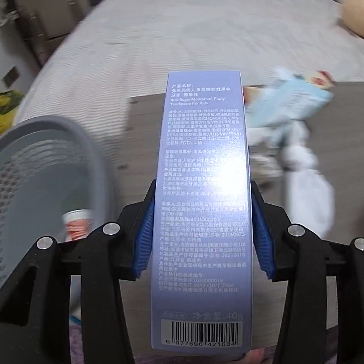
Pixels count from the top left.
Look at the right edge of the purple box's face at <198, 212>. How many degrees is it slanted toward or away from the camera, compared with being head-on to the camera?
toward by 4 degrees
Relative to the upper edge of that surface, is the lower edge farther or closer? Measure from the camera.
closer
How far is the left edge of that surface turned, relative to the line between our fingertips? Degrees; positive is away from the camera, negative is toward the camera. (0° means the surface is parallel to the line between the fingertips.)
4
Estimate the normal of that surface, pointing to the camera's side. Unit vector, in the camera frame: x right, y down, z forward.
(-0.13, -0.32, -0.94)
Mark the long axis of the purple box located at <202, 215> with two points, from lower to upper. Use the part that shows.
<200, 355> and <204, 71>
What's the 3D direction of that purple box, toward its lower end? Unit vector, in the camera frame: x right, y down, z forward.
(-0.05, 0.95, -0.32)
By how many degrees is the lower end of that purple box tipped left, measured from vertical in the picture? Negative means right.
1
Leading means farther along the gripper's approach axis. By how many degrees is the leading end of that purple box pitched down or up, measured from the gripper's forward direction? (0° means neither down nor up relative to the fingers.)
up by 42 degrees
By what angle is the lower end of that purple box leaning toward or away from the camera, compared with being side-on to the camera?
toward by 16 degrees
